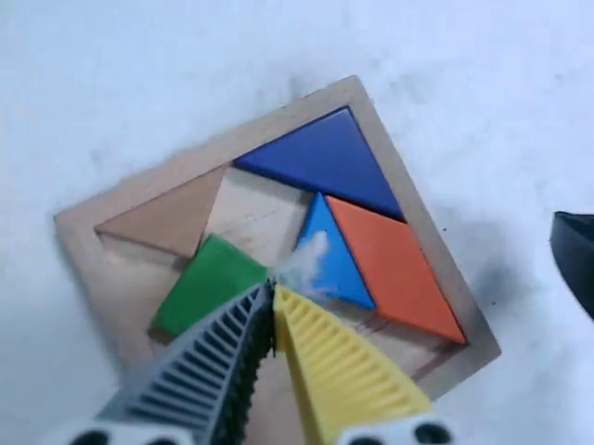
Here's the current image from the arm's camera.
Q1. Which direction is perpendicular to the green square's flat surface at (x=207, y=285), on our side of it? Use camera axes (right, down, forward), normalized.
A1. (0.12, -0.15, -0.98)

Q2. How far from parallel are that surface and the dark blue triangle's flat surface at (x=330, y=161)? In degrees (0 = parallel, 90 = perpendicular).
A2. 1°.

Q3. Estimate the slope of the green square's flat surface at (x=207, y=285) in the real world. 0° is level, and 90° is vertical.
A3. 1°.

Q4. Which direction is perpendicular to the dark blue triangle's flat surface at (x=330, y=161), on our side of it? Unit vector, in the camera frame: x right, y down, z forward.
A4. (0.13, -0.14, -0.98)

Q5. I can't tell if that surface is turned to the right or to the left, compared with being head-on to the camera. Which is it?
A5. Right.

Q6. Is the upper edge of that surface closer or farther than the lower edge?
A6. Farther.

